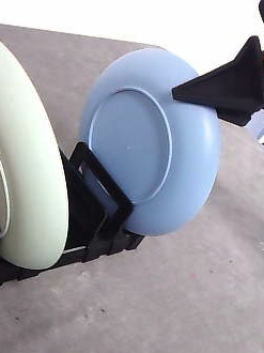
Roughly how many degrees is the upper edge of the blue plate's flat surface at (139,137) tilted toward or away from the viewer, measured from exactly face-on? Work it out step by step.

Normal (right, down, forward): (-0.73, 0.14, -0.67)
Result: 7 degrees toward

